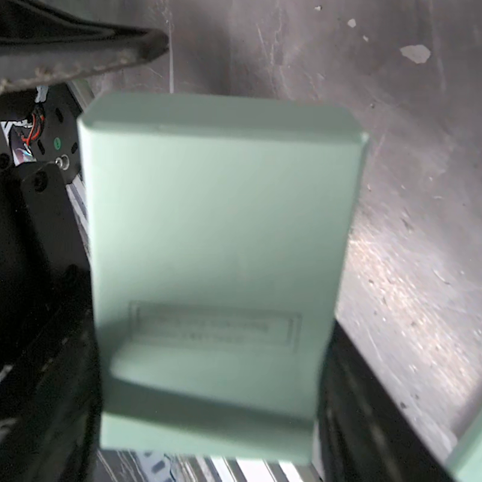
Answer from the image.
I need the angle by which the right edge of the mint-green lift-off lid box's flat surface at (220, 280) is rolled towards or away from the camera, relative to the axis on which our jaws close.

towards by 3°

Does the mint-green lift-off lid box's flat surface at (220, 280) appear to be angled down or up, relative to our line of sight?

down

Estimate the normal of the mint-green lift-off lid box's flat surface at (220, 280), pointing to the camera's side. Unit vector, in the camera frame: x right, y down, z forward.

[0.04, 0.56, -0.83]

